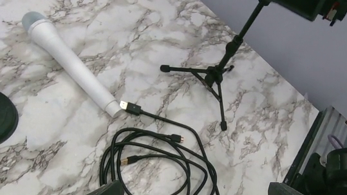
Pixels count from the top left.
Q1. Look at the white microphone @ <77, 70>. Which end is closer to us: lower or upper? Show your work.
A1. Ends: lower <119, 114>; upper <24, 14>
Axis, upper to lower (right, down, forward): x=0.67, y=0.72, z=-0.17
Result: Lower

